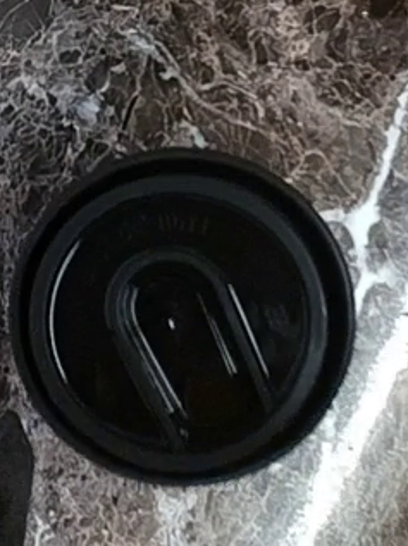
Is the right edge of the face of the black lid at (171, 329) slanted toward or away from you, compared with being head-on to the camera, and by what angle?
Toward me by 3°.
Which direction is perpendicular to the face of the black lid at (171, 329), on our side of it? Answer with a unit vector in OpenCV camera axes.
[0.00, 0.01, -1.00]
